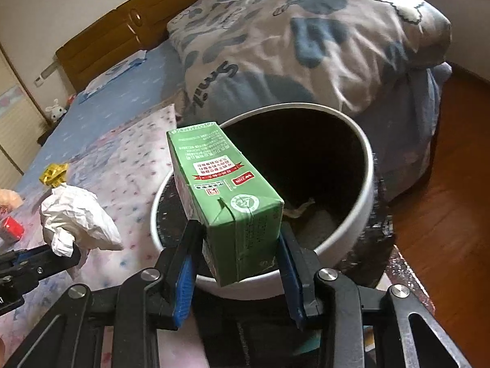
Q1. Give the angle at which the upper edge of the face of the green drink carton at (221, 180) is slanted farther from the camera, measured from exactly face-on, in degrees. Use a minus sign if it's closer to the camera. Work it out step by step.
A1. Normal (right, down, forward): x=-0.04, y=-0.77, z=-0.63
Result: 52

